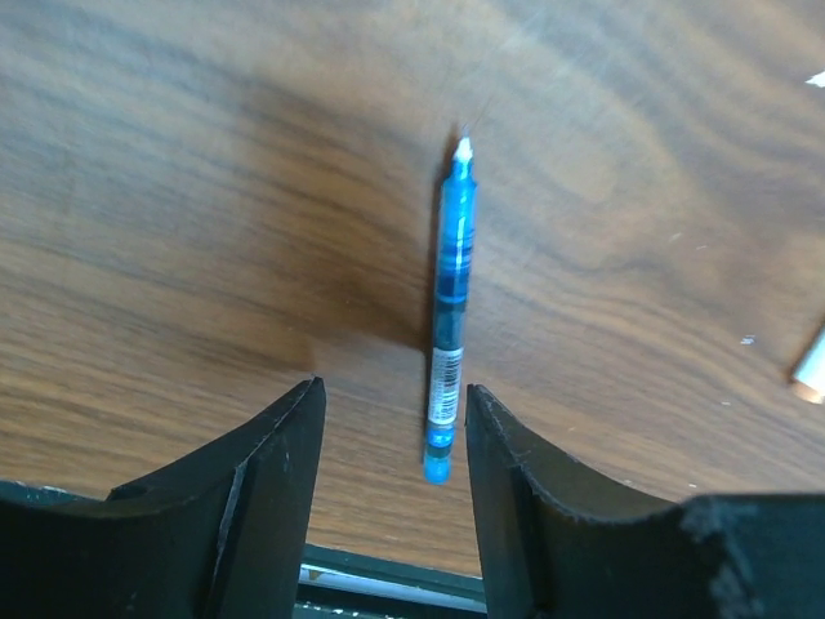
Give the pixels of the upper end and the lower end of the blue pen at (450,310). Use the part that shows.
(464,135) and (435,483)
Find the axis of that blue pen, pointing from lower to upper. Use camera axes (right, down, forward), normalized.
[0.04, -0.88, -0.47]
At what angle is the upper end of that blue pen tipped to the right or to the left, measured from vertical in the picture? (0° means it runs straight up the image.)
right by 5°
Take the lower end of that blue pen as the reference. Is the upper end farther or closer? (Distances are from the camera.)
closer
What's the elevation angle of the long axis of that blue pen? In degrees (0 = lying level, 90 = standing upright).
2°
